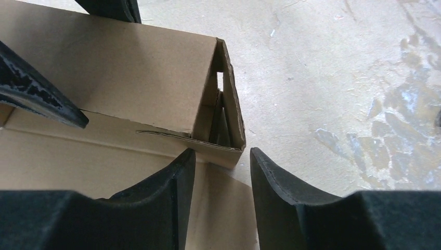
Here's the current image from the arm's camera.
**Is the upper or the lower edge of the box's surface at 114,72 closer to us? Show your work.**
Normal (right, down, forward): x=-0.01, y=-0.35, z=-0.94
Result: lower

